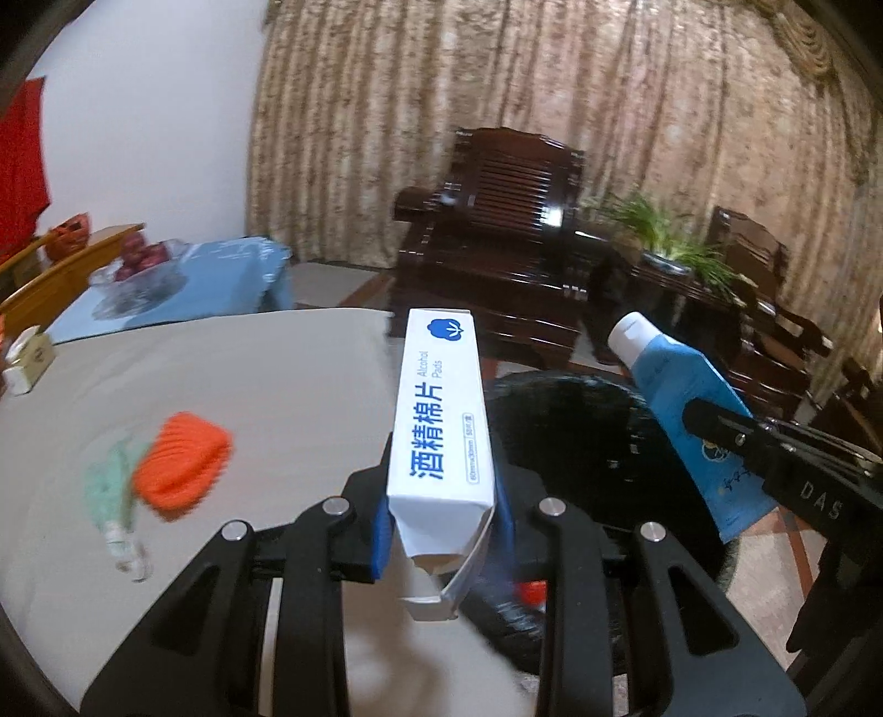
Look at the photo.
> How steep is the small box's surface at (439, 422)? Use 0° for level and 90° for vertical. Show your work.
Normal (right, down, forward): (0.12, -0.79, -0.60)
Up: (0.12, -0.83, -0.54)
Result: 4°
